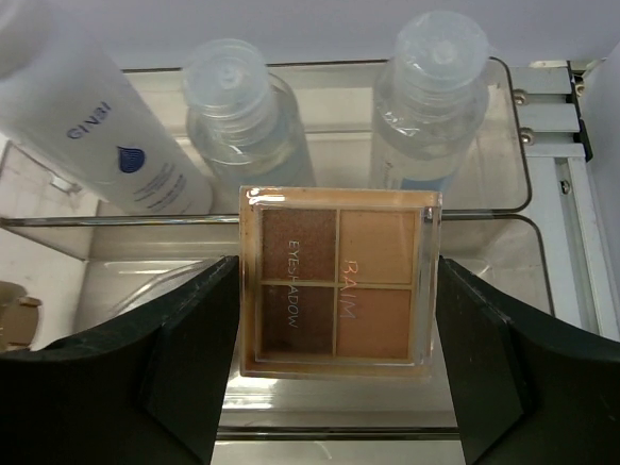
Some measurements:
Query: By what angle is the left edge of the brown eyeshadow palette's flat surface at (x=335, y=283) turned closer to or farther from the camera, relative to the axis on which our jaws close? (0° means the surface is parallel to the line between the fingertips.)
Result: 1 degree closer to the camera.
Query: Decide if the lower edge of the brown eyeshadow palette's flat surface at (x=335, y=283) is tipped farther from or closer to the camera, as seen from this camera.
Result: Farther from the camera.
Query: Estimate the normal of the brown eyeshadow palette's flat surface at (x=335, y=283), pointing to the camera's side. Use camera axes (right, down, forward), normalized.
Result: [-0.06, 0.10, -0.99]
